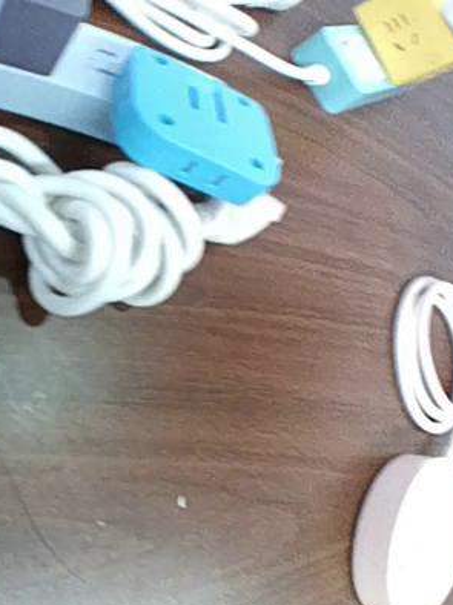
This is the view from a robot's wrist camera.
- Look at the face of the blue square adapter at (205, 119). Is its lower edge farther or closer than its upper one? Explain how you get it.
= Normal (right, down, forward): (0.62, -0.37, -0.69)
Result: closer
